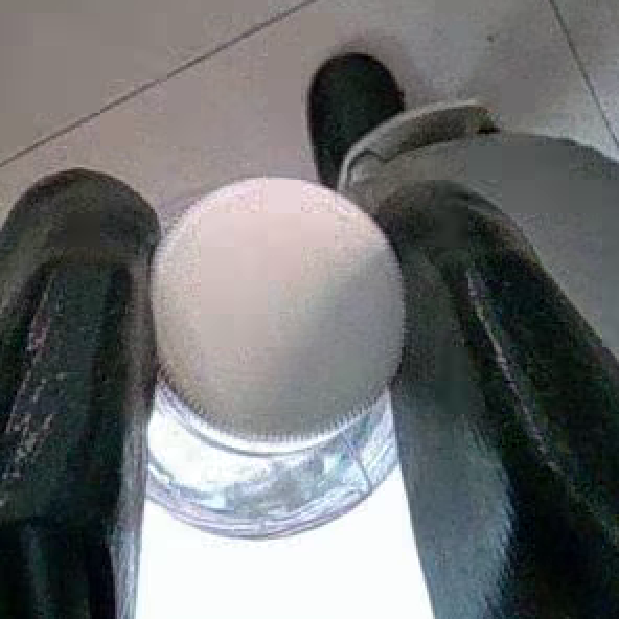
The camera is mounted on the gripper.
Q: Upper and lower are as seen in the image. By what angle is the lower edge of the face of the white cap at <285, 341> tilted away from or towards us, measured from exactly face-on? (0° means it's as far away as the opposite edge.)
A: towards by 1°
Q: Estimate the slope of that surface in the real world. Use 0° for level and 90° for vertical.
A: 29°
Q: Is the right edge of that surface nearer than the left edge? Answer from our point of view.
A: no
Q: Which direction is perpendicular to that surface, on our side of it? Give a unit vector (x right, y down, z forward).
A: x=0.21, y=-0.06, z=-0.98
